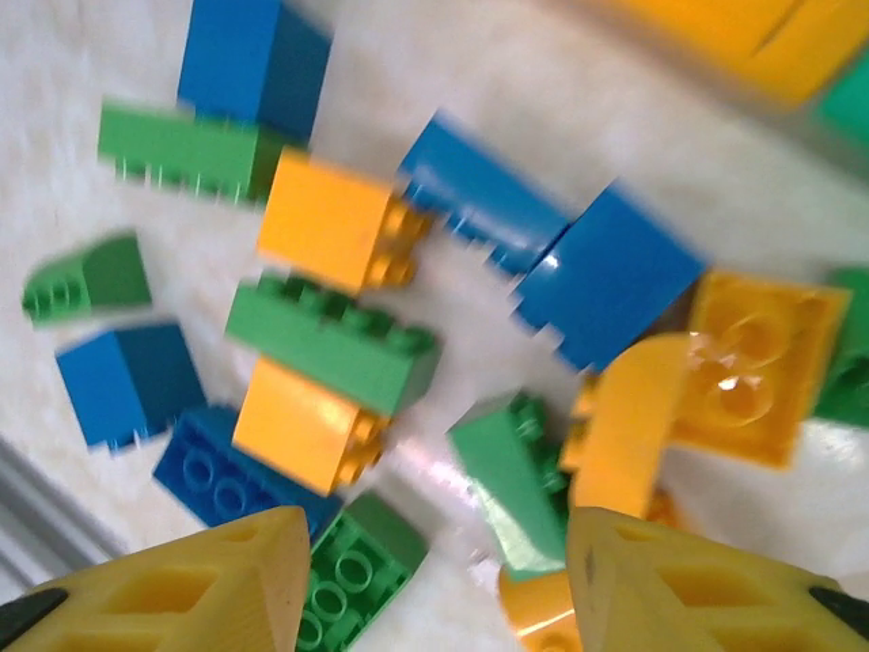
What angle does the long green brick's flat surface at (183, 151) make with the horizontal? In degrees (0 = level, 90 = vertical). 1 degree
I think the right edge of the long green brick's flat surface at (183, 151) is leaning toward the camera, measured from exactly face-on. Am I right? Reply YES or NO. YES
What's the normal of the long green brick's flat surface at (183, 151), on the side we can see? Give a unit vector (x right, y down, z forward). (-0.31, 0.08, -0.95)
